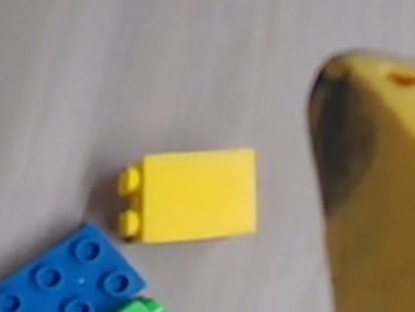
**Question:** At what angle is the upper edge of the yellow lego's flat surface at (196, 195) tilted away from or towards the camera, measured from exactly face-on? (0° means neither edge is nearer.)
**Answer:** 4° away from the camera.

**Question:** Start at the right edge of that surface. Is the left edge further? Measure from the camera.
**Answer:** No.

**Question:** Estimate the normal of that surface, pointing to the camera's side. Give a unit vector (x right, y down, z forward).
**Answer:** (0.24, -0.13, -0.96)

